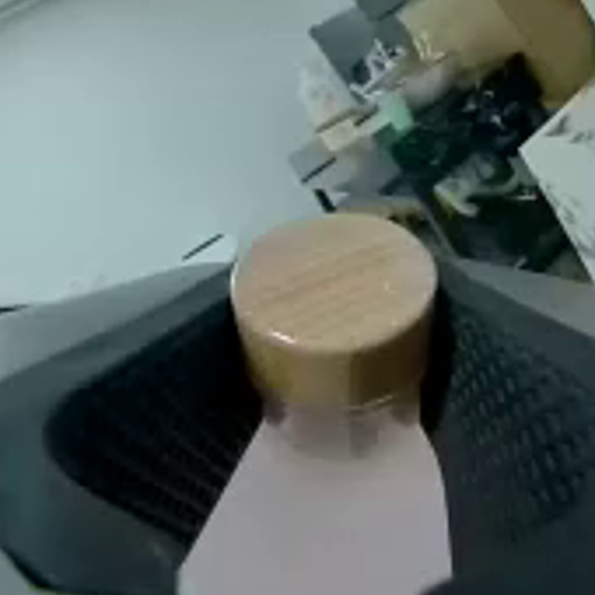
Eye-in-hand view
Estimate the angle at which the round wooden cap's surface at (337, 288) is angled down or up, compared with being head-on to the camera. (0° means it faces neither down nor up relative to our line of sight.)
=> Up by 30°
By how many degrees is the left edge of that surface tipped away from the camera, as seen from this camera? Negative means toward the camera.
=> 3
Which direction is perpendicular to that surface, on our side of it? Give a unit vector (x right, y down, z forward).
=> (-0.09, -0.48, -0.87)
